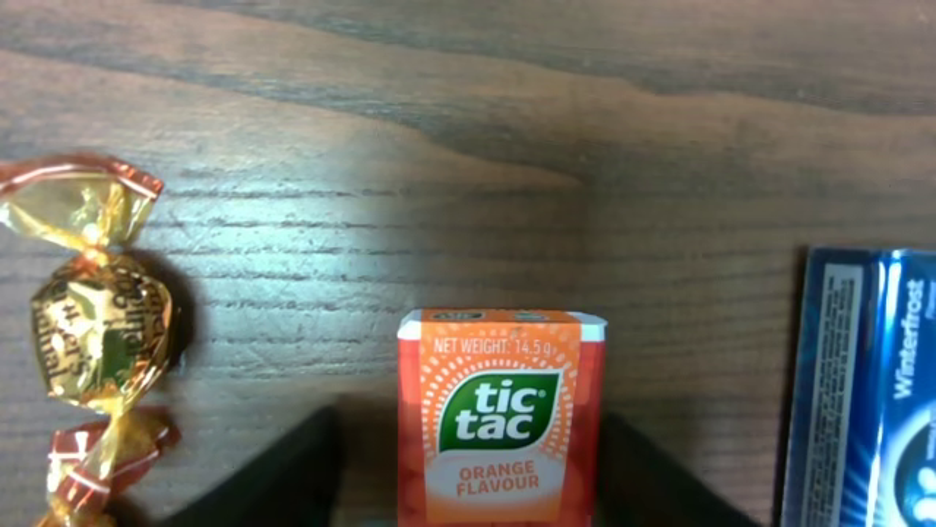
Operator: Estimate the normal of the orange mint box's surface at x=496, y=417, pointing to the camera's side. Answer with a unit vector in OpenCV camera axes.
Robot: [0.09, 0.03, -1.00]
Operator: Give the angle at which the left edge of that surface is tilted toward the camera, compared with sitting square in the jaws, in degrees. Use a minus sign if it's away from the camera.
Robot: 8
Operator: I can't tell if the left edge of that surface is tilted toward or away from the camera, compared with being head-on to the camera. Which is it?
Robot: Toward the camera.
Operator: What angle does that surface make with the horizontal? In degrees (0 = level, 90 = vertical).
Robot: 2 deg.
